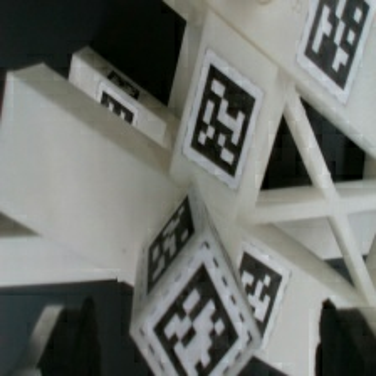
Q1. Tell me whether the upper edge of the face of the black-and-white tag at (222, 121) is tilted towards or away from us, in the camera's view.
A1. towards us

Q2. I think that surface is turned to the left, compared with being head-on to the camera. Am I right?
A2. no

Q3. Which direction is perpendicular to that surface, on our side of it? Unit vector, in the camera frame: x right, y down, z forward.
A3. x=0.09, y=0.30, z=-0.95

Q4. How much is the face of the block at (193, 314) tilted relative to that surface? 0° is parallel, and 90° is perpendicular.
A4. 1 degree

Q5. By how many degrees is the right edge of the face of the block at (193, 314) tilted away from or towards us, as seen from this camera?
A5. away from us by 8 degrees

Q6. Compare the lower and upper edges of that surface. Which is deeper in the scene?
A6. the lower edge

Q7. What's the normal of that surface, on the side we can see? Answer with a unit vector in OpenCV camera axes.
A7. x=0.10, y=0.32, z=-0.94

